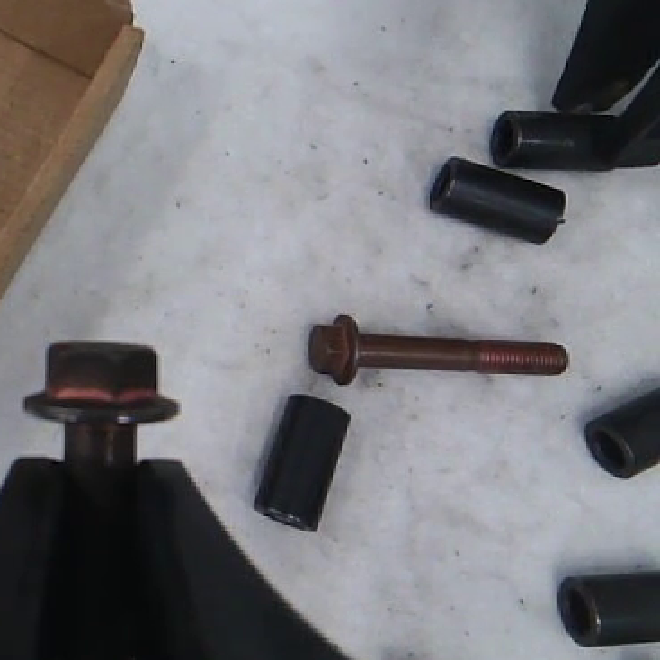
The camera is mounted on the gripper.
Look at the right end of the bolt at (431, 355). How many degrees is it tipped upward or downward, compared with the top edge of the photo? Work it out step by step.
Ends: right (567, 360); left (308, 349)
Result: down by 2°

